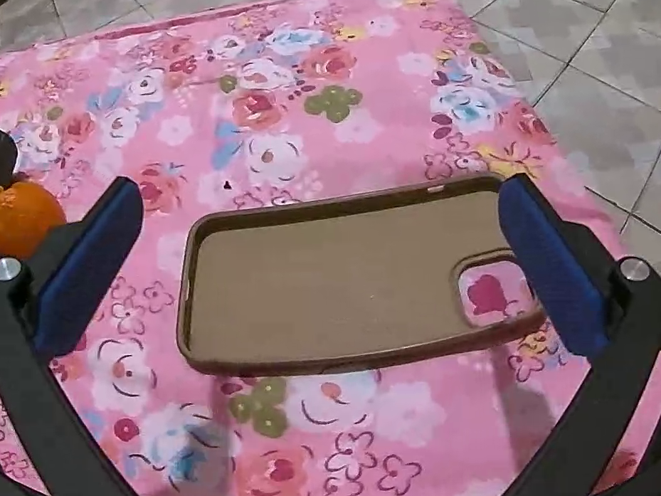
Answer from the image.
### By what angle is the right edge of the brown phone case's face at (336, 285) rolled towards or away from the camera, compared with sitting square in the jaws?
9 deg towards the camera

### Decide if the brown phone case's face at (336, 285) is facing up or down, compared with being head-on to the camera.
up

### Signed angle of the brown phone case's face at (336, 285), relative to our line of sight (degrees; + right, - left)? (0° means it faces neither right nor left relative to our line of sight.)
-7

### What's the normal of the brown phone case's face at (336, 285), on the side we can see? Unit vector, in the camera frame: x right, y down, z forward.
(-0.13, -0.47, -0.88)

